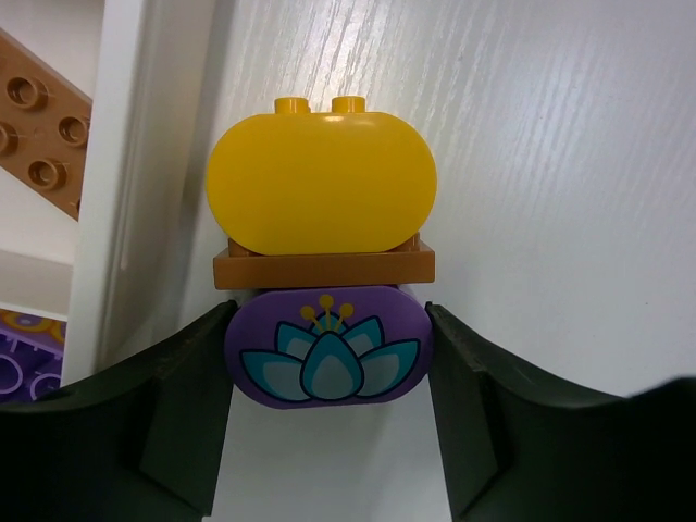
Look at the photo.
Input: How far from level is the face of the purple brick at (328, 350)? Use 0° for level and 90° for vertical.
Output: 1°
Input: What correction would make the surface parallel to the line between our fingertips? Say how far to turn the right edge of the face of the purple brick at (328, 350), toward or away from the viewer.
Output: turn it 3° toward the viewer
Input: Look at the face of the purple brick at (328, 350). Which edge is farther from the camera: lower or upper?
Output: the lower edge
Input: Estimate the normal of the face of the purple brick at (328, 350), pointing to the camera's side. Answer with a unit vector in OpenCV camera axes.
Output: x=0.05, y=0.23, z=-0.97
